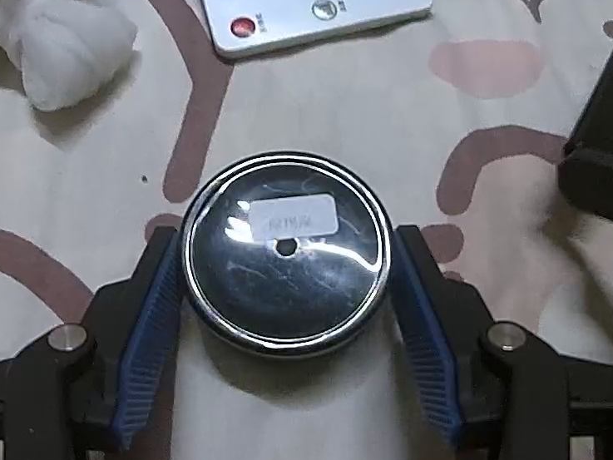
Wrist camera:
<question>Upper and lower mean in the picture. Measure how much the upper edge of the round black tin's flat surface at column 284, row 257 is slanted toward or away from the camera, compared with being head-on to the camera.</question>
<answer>Away from the camera by 15°.</answer>
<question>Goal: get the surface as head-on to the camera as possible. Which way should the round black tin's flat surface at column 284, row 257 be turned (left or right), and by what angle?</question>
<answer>0°.</answer>
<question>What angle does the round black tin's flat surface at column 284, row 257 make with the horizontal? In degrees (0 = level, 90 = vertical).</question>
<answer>4°.</answer>
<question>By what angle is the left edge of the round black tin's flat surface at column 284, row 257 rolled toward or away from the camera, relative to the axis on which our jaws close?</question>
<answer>Away from the camera by 1°.</answer>
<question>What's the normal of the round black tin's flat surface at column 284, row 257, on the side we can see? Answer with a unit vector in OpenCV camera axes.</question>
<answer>(0.05, -0.31, -0.95)</answer>
